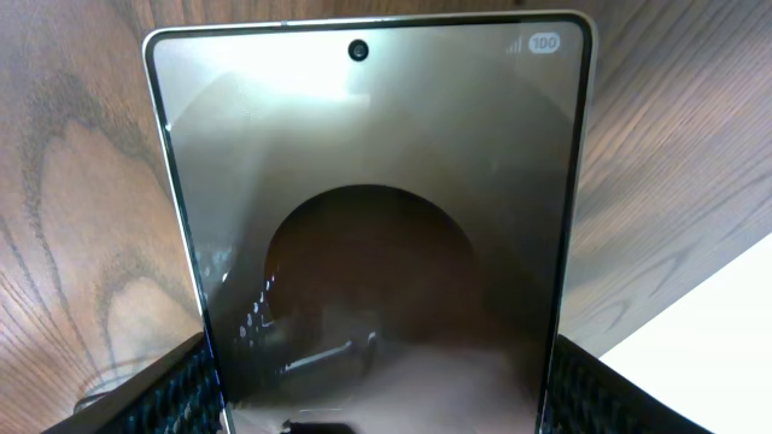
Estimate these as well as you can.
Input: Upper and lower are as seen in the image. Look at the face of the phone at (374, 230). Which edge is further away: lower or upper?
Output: the lower edge
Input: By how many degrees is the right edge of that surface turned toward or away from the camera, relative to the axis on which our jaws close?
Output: 1° toward the camera
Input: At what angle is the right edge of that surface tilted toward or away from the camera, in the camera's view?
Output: 4° toward the camera
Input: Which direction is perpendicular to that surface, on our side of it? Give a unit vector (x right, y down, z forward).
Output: (-0.04, 0.32, -0.95)
